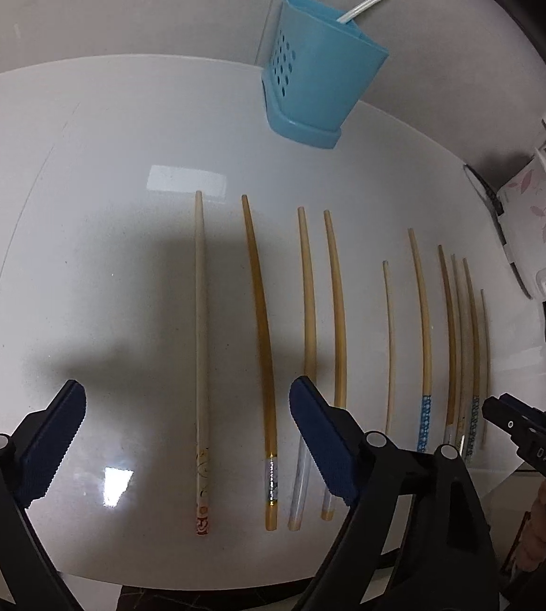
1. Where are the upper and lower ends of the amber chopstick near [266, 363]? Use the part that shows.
[243, 194] and [270, 531]
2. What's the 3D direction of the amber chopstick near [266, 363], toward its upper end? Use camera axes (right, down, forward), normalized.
(-0.13, -0.96, 0.25)
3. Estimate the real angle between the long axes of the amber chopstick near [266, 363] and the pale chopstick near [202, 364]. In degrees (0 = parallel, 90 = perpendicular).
3°
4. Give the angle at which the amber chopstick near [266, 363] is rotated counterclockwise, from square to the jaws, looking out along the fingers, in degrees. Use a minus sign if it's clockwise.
3
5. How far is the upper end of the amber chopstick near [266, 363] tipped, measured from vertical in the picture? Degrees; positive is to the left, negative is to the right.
5
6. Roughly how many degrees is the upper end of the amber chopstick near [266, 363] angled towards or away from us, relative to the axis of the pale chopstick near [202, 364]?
1° towards us
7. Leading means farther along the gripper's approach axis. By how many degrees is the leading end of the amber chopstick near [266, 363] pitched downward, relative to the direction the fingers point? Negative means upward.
-60
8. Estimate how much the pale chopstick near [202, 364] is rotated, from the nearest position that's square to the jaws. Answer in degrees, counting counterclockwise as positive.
0
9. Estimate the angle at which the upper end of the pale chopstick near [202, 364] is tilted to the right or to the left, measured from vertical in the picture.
1° to the left
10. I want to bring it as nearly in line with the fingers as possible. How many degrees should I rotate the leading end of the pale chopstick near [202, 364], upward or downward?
turn it 59° downward
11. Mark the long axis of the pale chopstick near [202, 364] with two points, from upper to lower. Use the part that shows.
[198, 191] and [202, 535]
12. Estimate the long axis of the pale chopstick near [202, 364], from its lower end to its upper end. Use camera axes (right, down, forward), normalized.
(-0.08, -0.96, 0.26)
